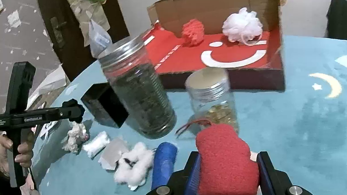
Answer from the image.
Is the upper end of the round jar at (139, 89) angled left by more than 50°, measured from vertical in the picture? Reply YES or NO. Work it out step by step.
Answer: Ends: upper (118, 41); lower (164, 135)
Result: NO
